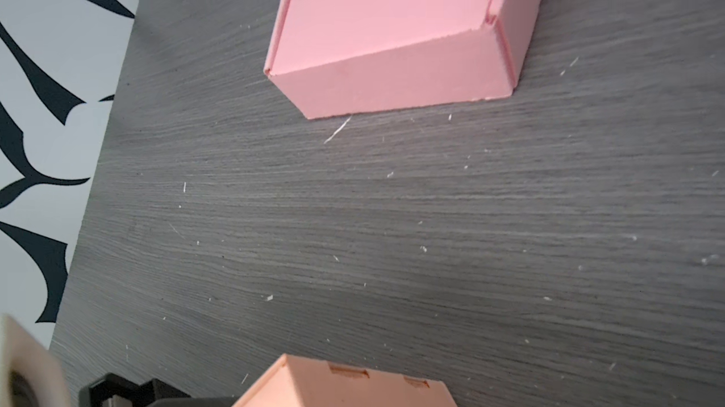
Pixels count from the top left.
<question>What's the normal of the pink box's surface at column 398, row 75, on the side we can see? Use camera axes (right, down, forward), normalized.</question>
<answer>(-0.31, 0.89, -0.33)</answer>
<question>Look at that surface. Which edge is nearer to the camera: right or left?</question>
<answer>Right</answer>
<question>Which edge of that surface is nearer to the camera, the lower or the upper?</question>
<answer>Upper</answer>
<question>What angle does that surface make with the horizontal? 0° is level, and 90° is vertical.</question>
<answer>87 degrees</answer>
